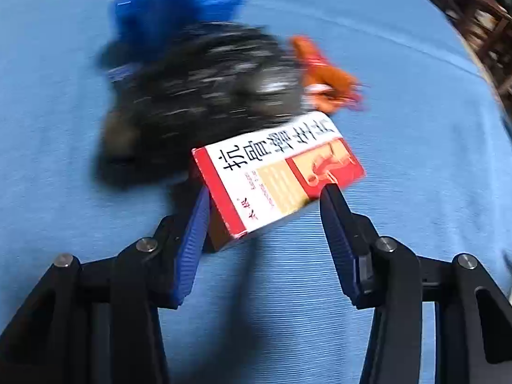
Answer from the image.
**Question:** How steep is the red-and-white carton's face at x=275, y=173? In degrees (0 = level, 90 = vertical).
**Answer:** 4°

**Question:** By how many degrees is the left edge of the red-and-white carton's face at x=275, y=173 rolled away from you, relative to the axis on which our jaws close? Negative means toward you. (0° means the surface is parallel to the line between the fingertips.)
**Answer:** -15

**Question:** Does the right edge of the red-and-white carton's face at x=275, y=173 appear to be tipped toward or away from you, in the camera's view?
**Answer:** Away

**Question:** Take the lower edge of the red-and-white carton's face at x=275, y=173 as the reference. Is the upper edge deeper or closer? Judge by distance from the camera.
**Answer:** Deeper

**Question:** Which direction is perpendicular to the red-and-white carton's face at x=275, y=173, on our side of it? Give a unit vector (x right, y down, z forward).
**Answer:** (0.25, -0.35, -0.90)

